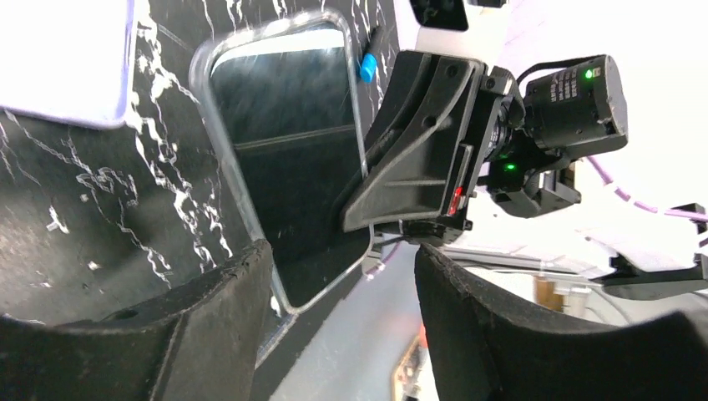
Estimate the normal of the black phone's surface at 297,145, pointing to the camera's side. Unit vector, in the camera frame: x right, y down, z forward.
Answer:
(0.70, 0.34, -0.63)
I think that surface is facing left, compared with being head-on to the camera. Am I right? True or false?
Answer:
false
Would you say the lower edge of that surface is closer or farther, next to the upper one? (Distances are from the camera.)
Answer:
farther
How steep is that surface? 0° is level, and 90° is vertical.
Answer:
22°
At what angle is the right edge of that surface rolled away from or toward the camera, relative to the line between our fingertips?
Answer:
44° away
